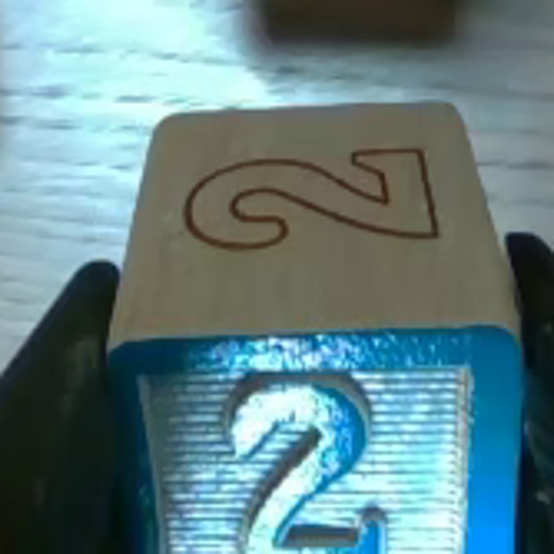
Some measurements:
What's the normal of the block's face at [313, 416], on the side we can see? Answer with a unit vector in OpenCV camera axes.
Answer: x=0.00, y=0.57, z=-0.82
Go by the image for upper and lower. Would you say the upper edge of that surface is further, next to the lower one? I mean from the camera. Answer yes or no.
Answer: No
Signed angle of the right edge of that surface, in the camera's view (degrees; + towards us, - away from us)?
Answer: -2
